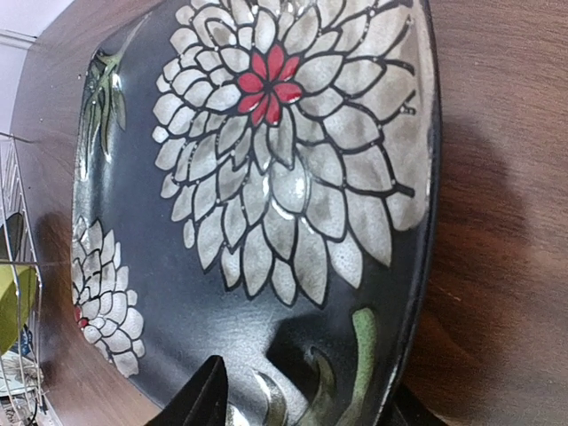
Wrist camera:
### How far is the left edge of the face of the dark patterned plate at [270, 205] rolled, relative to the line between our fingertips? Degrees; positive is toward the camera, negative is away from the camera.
-29

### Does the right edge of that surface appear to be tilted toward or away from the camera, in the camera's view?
toward the camera

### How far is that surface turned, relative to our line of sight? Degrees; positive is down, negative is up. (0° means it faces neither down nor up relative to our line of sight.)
1

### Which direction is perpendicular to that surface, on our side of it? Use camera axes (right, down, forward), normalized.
[-0.51, 0.03, -0.86]

